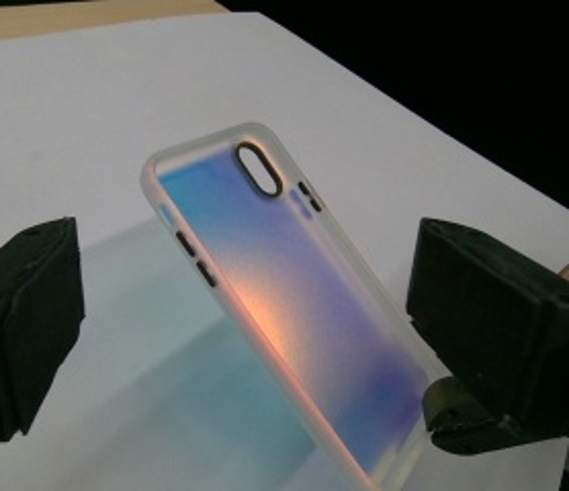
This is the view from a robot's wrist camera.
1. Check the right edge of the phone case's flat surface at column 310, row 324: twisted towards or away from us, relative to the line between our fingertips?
away from us
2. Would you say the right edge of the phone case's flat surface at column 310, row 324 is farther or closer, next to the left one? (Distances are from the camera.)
farther
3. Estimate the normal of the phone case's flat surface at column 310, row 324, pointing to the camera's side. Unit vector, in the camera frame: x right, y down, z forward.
(0.57, -0.46, -0.67)
